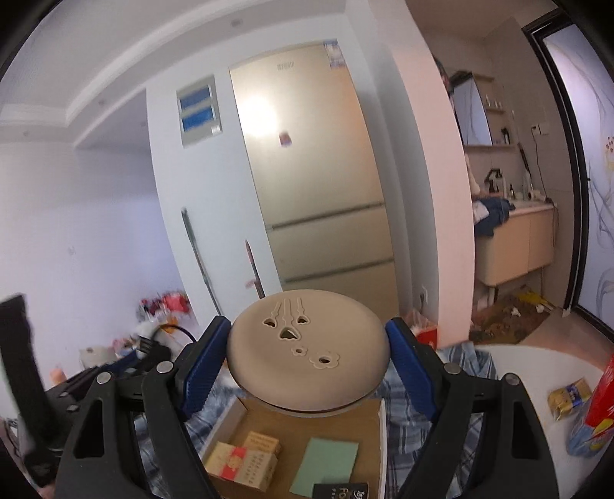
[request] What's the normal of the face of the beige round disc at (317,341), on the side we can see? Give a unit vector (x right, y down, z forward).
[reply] x=0.04, y=-0.87, z=-0.48
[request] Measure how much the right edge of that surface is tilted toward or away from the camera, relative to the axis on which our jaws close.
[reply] 2° away from the camera
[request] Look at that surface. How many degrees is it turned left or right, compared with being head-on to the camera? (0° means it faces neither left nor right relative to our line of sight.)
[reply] 5° right
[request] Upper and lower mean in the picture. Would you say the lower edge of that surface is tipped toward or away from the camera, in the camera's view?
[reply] Toward the camera
